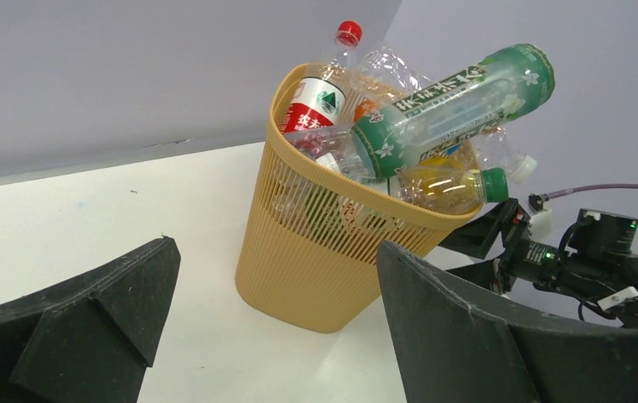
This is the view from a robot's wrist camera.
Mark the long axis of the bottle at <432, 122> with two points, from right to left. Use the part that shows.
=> <551, 66> and <338, 167>
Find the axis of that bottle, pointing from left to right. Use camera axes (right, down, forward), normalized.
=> (0.91, -0.42, 0.02)
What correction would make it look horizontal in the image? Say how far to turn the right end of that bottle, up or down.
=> Turn it down by 25 degrees
